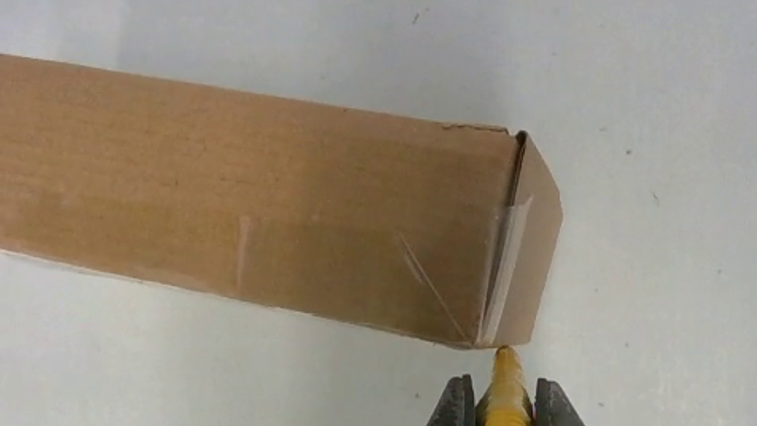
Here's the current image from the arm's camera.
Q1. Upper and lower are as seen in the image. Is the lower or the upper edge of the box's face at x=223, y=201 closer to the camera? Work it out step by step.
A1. Normal (right, down, forward): x=-0.33, y=-0.18, z=-0.93
Result: lower

